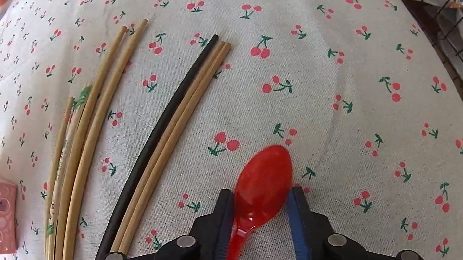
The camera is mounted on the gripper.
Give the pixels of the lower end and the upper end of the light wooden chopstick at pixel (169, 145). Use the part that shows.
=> (122, 252) and (228, 43)
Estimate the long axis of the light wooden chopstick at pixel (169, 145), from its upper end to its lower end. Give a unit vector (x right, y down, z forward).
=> x=-0.45, y=0.88, z=-0.17
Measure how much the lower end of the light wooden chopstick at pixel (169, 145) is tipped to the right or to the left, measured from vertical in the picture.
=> Left by 27°.
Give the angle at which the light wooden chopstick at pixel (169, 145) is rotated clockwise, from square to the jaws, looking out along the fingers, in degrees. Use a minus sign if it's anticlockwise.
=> 28
